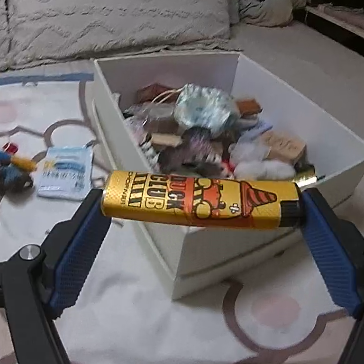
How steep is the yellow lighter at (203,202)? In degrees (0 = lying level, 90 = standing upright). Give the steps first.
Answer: Ends: left (102,192); right (303,206)
Axis, right to left (right, down, forward): (-1.00, -0.08, 0.05)
Up: (0.12, -0.70, -0.71)
Result: 5°
